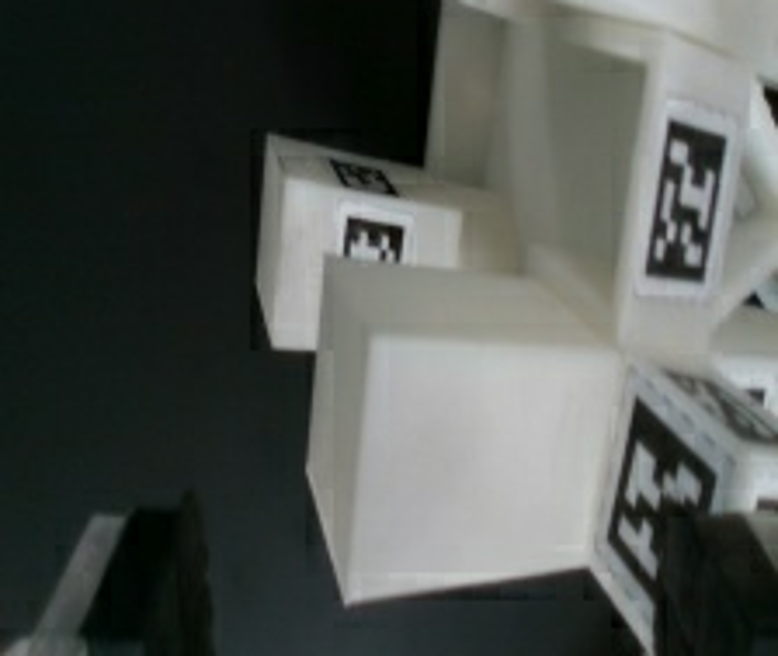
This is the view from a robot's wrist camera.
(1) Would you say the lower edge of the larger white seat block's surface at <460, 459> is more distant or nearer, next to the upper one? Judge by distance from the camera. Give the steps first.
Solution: Normal (right, down, forward): (0.37, 0.27, -0.89)
Result: more distant
